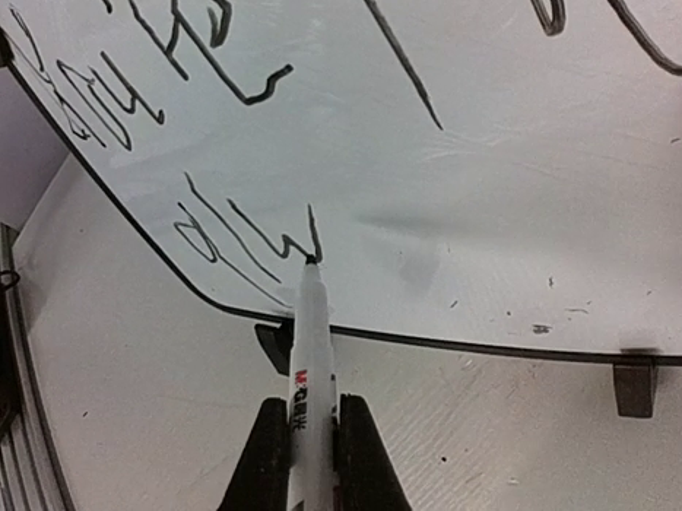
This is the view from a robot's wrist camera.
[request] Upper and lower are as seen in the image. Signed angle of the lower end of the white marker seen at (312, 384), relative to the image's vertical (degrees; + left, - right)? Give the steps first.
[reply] Ends: lower (314, 510); upper (311, 259)
Result: -1
